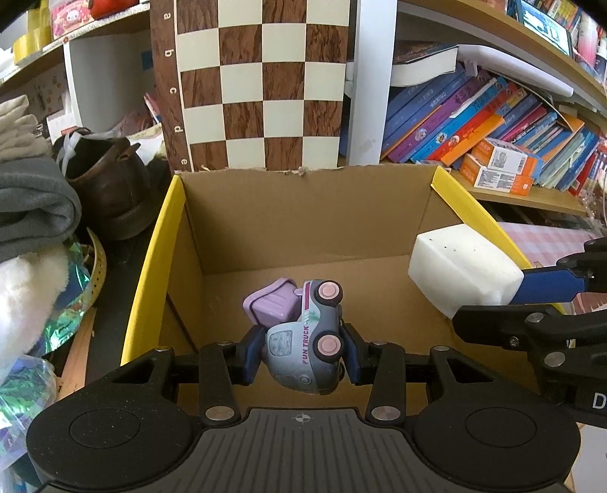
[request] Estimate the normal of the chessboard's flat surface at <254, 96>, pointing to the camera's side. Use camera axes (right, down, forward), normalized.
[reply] x=0.09, y=0.65, z=-0.75
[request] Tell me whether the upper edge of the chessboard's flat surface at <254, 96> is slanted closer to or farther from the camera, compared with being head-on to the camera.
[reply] Closer
